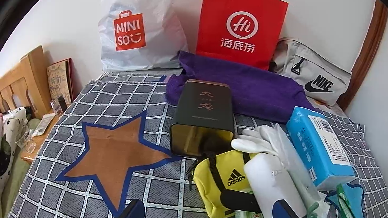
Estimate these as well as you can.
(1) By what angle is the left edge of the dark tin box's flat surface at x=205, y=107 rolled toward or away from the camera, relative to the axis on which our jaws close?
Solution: toward by 7 degrees
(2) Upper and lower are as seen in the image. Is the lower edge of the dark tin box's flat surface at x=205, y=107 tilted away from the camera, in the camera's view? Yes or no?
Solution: no
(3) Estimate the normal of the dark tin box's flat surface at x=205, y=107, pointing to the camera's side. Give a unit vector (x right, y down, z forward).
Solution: x=0.07, y=-0.80, z=-0.60
